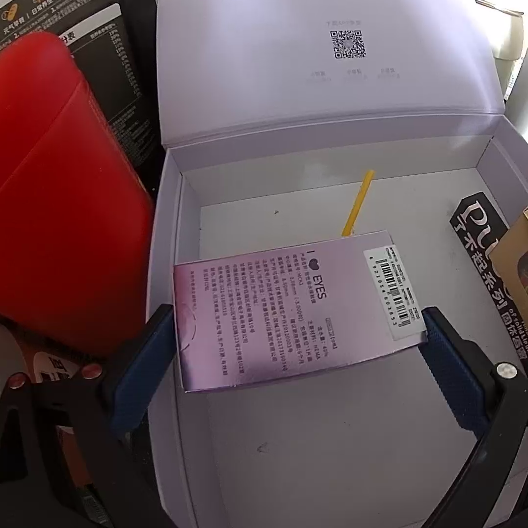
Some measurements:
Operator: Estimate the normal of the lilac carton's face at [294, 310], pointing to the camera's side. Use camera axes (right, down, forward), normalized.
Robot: (-0.07, -0.40, -0.91)
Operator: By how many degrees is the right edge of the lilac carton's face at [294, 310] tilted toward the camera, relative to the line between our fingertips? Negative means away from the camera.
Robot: 0
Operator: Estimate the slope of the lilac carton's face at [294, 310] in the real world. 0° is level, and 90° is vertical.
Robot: 4 deg
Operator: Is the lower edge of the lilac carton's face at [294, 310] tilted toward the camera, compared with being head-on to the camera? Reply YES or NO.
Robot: YES
